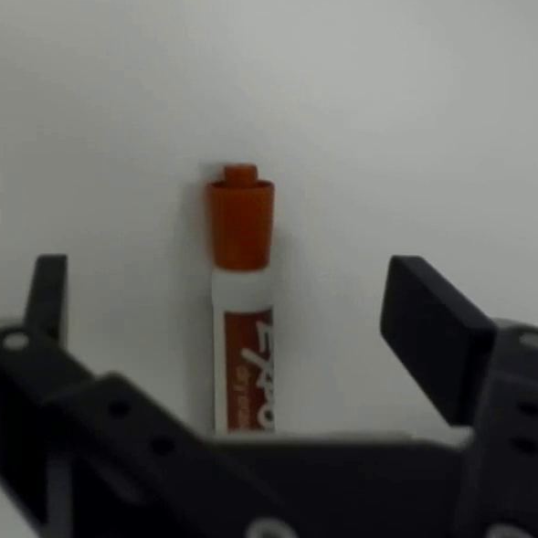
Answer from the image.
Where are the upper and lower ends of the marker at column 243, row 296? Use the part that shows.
column 242, row 164 and column 244, row 435
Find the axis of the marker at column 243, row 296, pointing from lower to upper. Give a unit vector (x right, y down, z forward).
(0.01, -0.97, -0.26)
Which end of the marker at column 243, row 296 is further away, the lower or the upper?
Lower
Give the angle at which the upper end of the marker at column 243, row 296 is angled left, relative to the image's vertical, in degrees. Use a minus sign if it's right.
0
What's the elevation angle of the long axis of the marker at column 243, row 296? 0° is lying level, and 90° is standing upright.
1°
